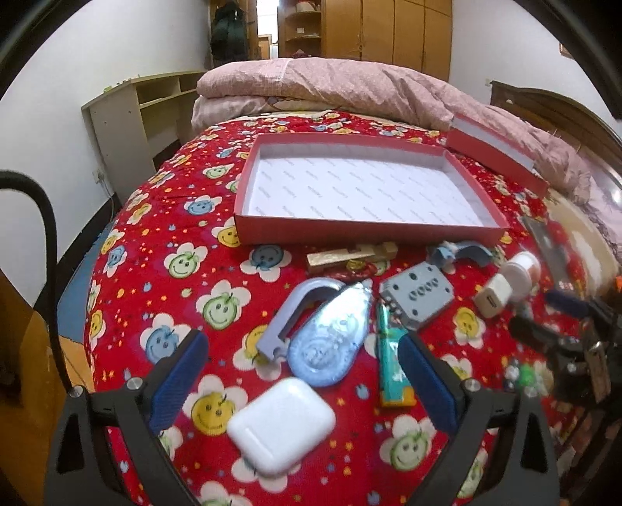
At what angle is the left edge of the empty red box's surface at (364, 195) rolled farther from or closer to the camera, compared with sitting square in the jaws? 0°
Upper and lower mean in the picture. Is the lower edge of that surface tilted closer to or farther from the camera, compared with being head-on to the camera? closer
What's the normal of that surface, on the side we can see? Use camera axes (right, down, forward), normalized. x=0.04, y=-0.64, z=-0.76
